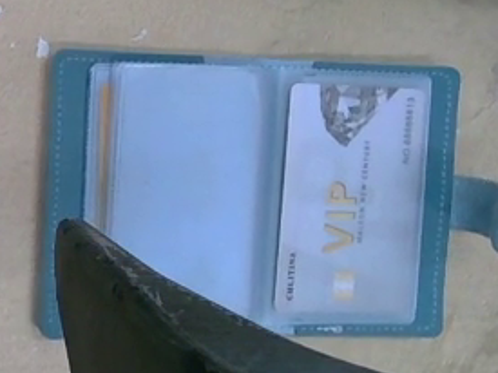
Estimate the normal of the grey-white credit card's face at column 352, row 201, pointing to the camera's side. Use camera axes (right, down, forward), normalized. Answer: (0.51, 0.15, -0.85)
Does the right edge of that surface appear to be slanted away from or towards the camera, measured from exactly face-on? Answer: away
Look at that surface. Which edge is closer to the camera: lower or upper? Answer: upper
